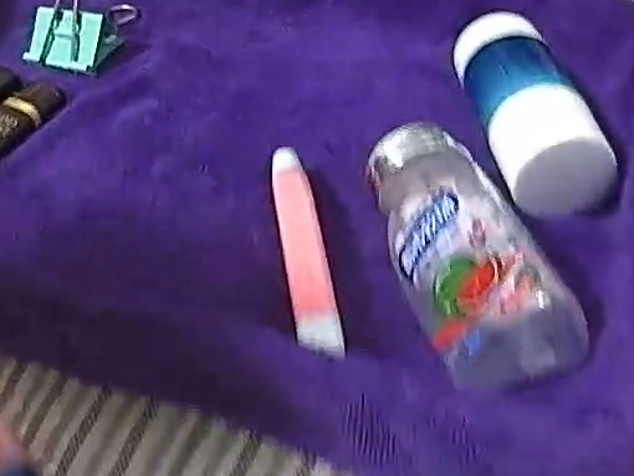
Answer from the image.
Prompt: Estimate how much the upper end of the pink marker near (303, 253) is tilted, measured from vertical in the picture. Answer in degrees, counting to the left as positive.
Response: 10

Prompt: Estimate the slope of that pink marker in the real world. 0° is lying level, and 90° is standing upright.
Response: 1°.

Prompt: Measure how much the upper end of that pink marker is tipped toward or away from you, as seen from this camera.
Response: 43° away from me.

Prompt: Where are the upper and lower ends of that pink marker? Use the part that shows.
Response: (285, 147) and (322, 359)

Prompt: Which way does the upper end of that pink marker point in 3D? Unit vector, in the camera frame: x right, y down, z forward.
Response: x=-0.14, y=-0.71, z=0.69

